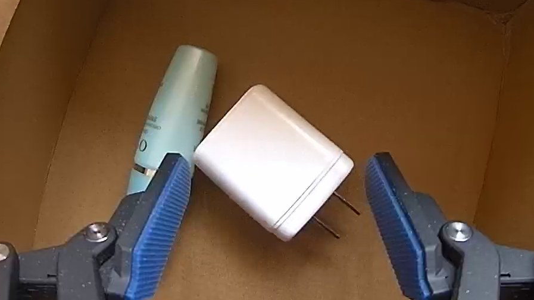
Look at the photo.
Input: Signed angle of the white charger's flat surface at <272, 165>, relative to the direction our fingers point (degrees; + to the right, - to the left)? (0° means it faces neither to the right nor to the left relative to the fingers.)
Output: -3
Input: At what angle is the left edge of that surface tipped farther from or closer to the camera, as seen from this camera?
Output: farther by 4 degrees
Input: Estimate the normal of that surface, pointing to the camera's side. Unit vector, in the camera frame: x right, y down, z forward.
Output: (-0.08, -0.03, -1.00)
